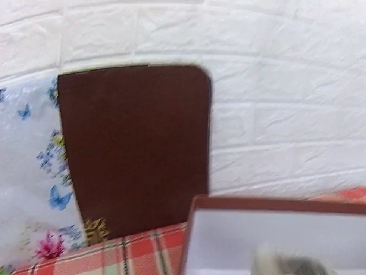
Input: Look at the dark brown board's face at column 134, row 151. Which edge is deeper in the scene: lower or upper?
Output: Lower.
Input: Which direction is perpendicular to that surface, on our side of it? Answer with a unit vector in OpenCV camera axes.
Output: [0.26, 0.22, -0.94]
